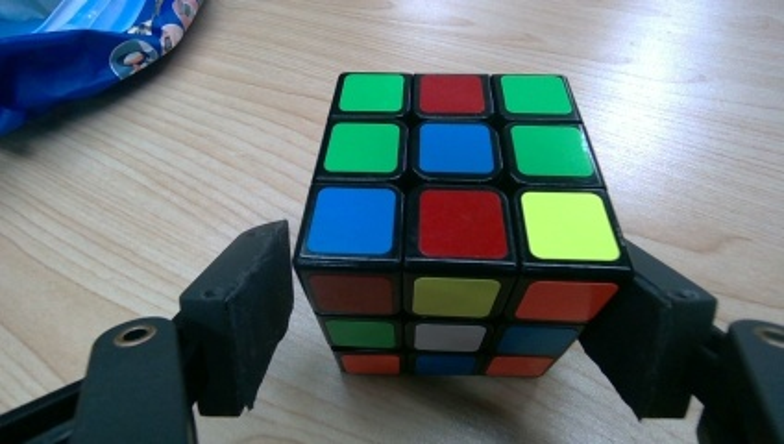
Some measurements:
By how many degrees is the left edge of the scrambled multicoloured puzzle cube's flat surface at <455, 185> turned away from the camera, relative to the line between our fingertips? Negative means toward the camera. 1
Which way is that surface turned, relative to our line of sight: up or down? Up.
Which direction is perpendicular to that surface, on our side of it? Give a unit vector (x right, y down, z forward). [-0.01, -0.58, -0.82]
